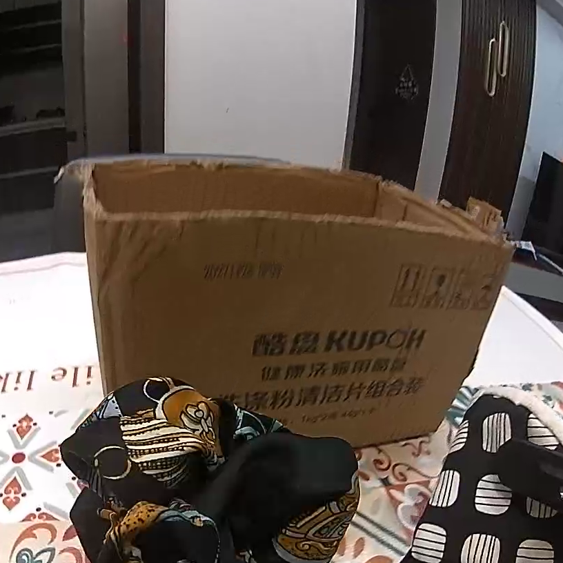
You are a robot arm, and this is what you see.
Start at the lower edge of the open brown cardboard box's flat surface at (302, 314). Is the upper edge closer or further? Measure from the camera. closer
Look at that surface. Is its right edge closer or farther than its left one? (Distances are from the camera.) farther
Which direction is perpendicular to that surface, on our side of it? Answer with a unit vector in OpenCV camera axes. x=0.37, y=0.42, z=-0.82
